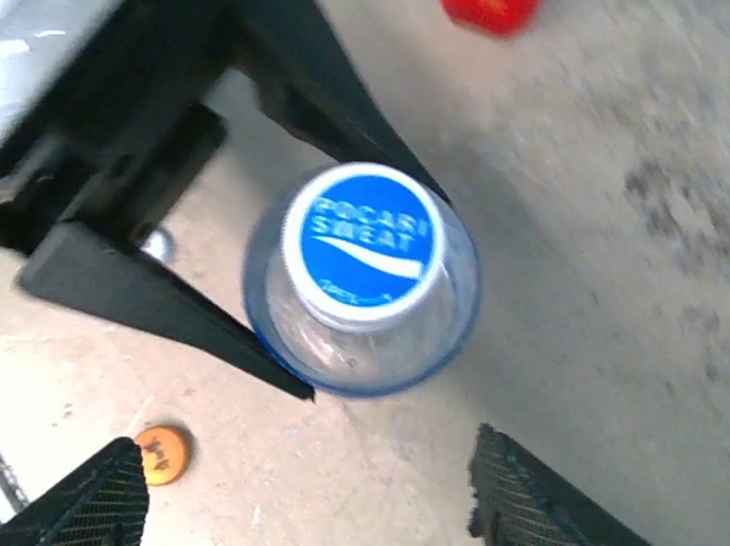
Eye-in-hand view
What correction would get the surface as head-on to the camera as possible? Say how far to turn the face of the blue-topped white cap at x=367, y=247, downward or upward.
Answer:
turn it downward by 10 deg
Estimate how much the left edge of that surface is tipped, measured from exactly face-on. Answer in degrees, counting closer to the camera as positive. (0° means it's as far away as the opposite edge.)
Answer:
3
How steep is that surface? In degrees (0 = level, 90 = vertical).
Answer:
10 deg
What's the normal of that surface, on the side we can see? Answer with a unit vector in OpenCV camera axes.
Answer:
(0.05, -0.13, -0.99)
